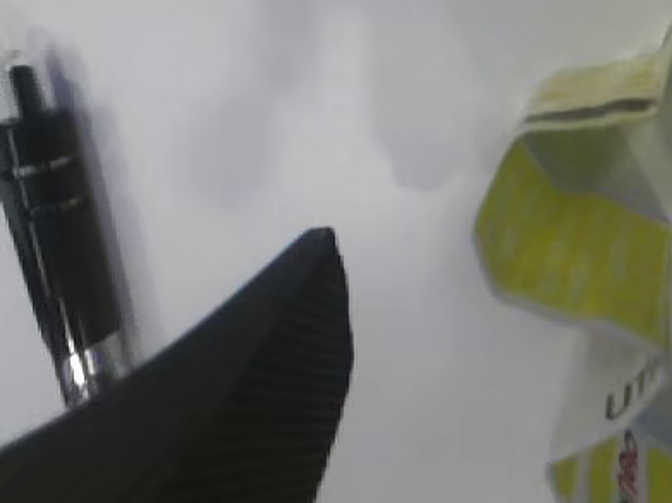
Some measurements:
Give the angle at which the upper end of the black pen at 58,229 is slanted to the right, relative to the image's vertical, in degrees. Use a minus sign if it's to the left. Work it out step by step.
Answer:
Ends: upper 23,63; lower 93,398
Result: -12
